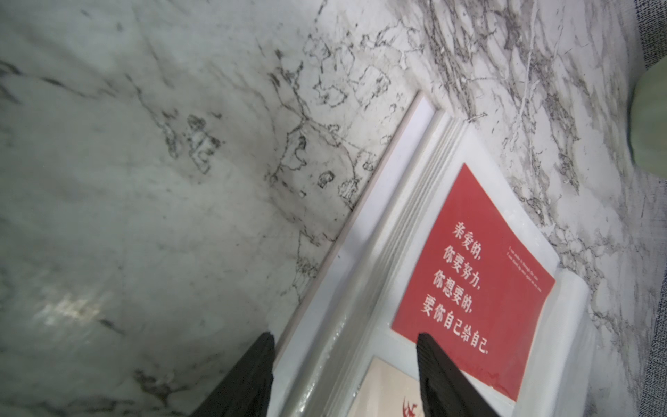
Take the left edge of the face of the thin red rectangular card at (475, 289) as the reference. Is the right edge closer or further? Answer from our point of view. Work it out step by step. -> Normal (right, down, forward): [0.45, 0.02, -0.89]
Result: further
